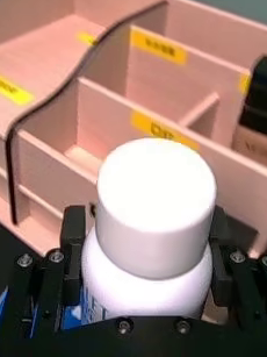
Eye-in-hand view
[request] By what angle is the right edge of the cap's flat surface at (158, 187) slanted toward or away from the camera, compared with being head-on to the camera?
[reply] 4° away
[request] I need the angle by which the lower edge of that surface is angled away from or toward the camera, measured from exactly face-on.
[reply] 40° toward
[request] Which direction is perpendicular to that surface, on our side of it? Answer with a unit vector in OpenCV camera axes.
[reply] [0.02, -0.66, -0.75]
